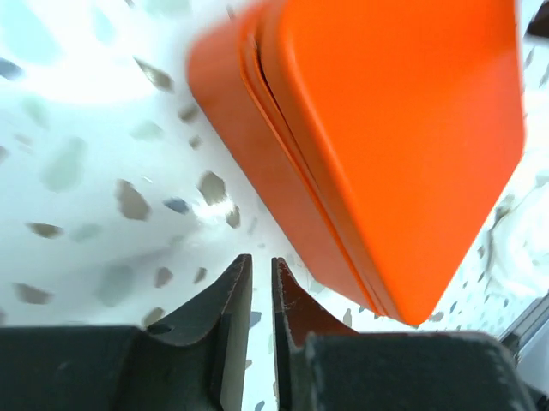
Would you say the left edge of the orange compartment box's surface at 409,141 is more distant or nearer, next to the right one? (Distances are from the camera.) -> nearer
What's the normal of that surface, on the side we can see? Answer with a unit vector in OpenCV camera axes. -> (0.61, 0.15, -0.78)
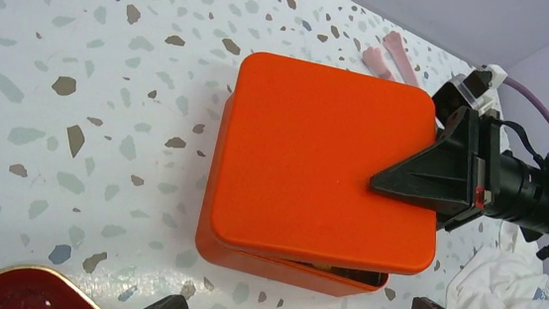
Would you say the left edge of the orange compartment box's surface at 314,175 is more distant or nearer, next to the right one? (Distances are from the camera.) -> nearer
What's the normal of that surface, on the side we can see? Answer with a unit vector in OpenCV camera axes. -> (0.07, -0.47, -0.88)
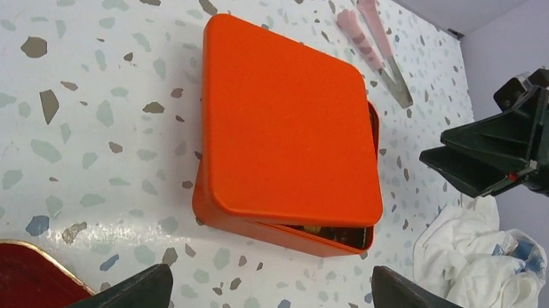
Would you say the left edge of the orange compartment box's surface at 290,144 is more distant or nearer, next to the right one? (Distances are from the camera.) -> nearer
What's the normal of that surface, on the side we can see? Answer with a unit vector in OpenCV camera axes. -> (0.50, -0.36, -0.79)
